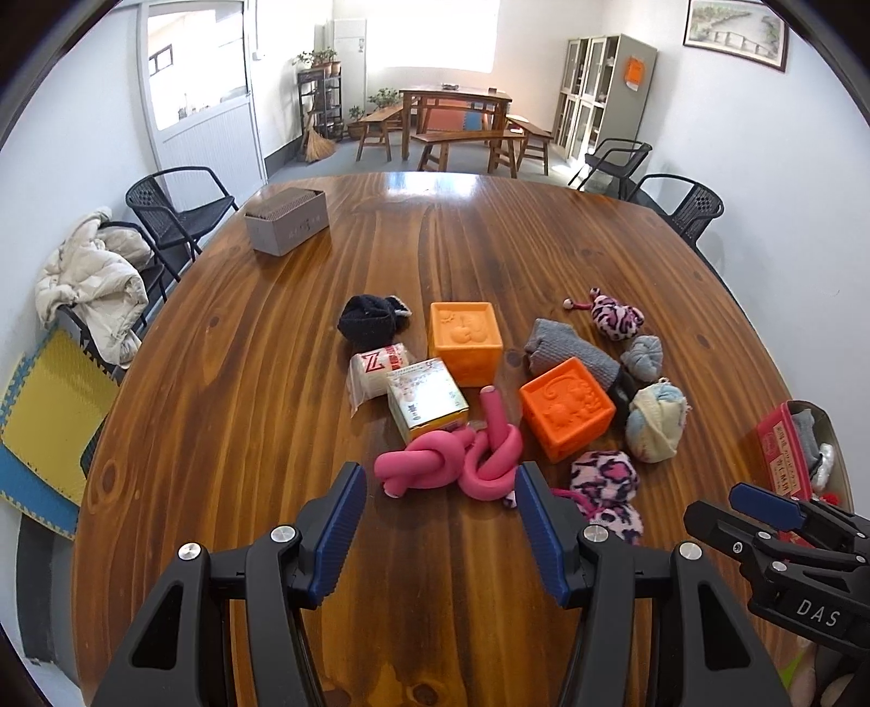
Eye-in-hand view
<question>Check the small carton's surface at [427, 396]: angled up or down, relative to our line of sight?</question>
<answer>Up.</answer>
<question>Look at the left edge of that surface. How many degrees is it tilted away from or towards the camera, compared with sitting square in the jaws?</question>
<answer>Towards by 2°.</answer>
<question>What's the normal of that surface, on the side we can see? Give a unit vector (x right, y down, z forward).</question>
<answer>(0.04, -0.65, -0.76)</answer>
